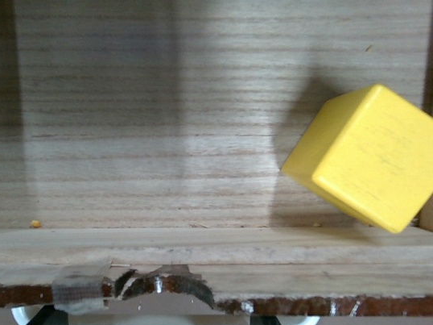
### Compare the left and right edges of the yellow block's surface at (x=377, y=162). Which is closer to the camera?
Left

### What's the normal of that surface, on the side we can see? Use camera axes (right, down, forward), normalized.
(0.08, 0.04, -1.00)

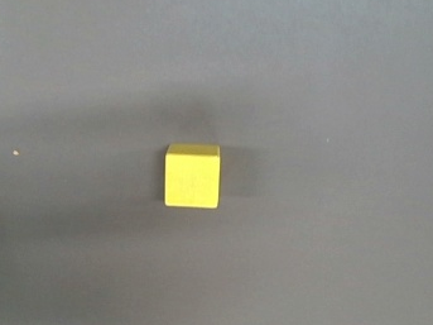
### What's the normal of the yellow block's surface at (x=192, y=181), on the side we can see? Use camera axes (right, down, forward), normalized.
(-0.03, 0.27, -0.96)

